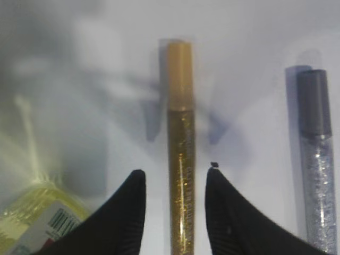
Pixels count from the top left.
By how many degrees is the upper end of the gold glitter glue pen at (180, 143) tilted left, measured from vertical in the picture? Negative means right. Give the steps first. Ends: upper (178, 41); lower (184, 254)
Result: 2
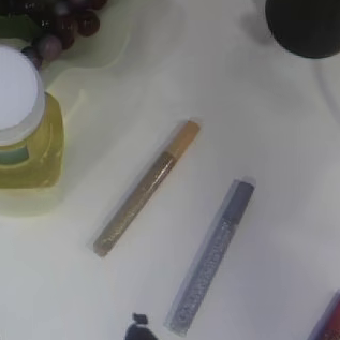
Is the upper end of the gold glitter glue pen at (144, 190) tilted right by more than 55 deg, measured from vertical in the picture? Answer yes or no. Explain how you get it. Ends: upper (195, 122); lower (96, 253)
Result: no
